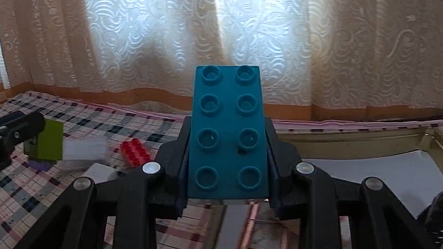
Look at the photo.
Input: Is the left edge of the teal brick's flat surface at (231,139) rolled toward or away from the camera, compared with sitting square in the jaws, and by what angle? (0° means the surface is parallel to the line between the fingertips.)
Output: 0 degrees.
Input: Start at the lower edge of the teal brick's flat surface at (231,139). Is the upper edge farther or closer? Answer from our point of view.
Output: Farther.
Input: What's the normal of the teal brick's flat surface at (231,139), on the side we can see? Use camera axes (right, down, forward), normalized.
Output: [-0.01, -0.36, -0.93]
